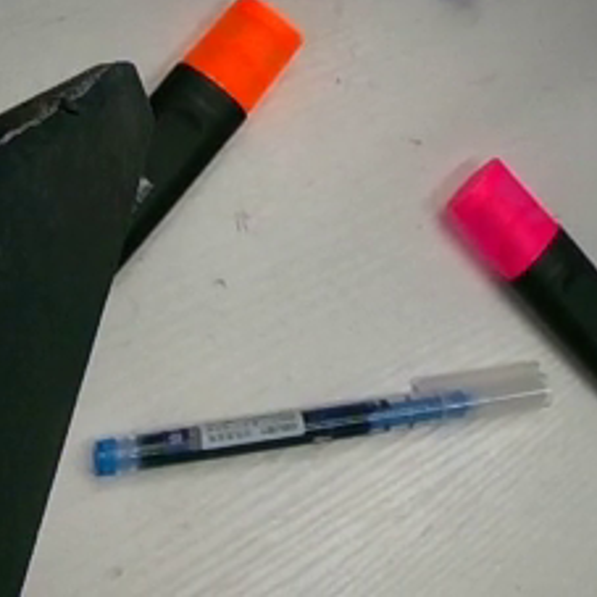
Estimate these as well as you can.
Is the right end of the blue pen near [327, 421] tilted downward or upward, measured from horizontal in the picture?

up

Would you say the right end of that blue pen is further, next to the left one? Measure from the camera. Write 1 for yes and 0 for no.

1

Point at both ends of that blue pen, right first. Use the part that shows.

[546, 382] and [93, 462]

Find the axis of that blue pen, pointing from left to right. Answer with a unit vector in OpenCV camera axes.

[0.94, -0.09, 0.33]

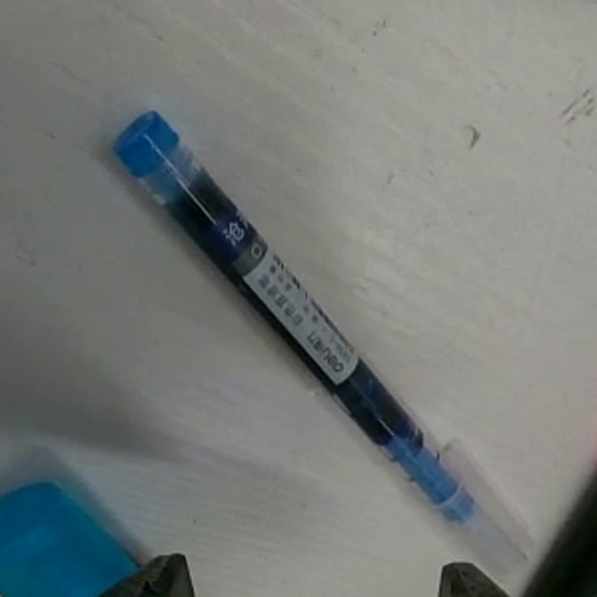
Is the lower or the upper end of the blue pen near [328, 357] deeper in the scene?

lower

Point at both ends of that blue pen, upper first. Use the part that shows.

[128, 128] and [512, 567]

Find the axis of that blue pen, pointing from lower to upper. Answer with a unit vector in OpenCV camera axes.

[-0.57, -0.66, -0.49]

